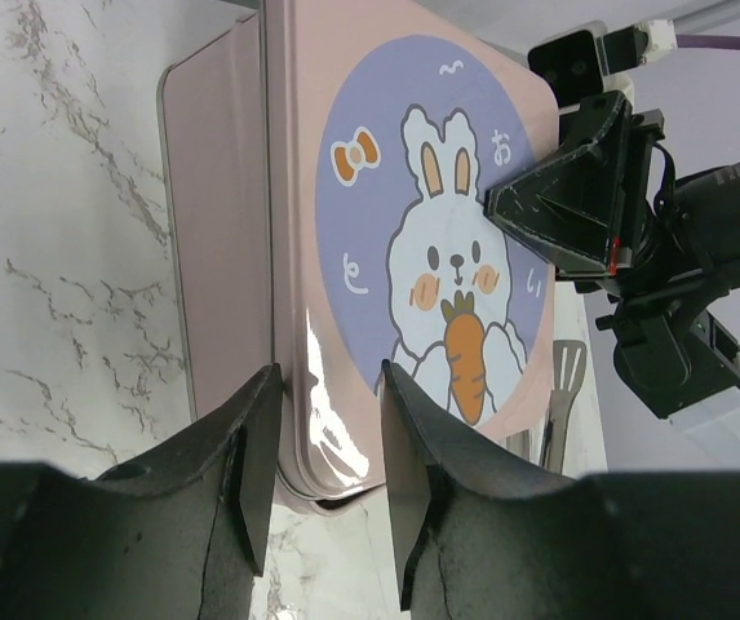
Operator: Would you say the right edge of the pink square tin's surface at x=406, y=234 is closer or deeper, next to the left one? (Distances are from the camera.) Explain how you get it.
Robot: Normal (right, down, forward): [0.72, -0.02, -0.69]
Result: deeper
